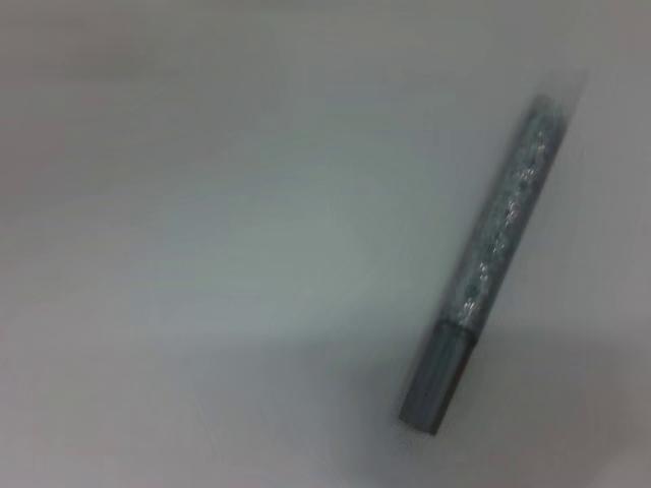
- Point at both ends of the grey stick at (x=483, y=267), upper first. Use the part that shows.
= (x=557, y=98) and (x=413, y=429)
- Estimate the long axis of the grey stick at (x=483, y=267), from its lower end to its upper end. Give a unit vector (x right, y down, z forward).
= [0.44, -0.87, 0.21]
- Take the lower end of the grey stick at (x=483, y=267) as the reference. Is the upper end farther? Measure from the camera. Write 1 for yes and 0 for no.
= 1
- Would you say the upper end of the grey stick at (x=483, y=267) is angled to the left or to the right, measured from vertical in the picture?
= to the right
